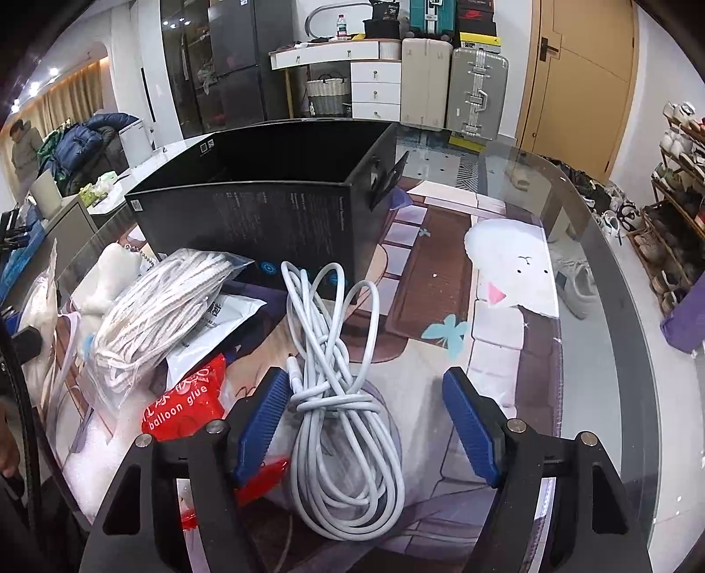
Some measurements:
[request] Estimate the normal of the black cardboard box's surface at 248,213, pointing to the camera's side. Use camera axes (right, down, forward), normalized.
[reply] (-0.27, 0.69, -0.67)
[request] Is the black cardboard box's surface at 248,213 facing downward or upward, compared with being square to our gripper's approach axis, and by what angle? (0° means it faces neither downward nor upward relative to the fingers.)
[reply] downward by 35 deg
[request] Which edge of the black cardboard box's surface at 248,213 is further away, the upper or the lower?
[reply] the lower edge
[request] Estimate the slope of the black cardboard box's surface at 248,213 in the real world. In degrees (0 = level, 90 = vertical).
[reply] 88 deg
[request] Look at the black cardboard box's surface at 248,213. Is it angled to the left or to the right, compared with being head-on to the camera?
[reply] to the left
